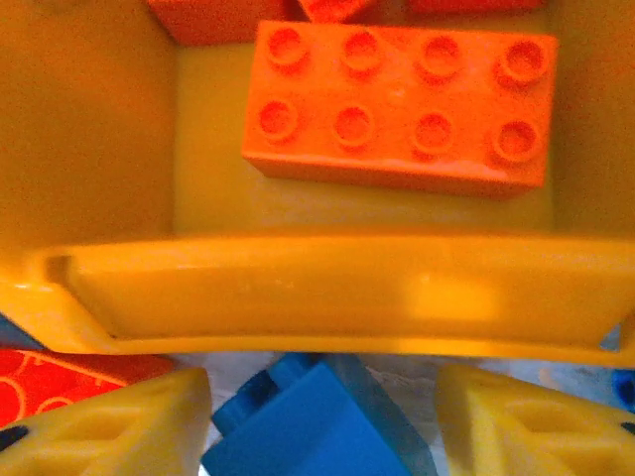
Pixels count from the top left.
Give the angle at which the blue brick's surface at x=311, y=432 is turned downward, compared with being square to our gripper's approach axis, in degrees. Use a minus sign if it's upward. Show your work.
Normal (right, down, forward): (-0.12, -0.09, -0.99)
Fingers: (0.00, -0.43, 0.91)
Result: -31
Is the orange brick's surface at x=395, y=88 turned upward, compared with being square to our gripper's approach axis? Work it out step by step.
Normal (right, down, forward): (-0.13, -0.03, -0.99)
Fingers: (0.00, -0.43, 0.91)
Result: yes
